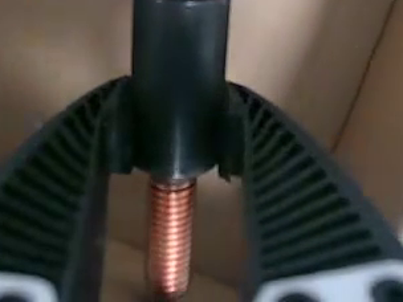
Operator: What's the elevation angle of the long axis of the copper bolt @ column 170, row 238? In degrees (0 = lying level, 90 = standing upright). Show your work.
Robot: Ends: lower column 167, row 300; upper column 172, row 181
Axis, upper to lower (right, down, forward): (-0.05, 0.86, 0.50)
Up: (0.11, 0.09, -0.99)
Result: 25 degrees
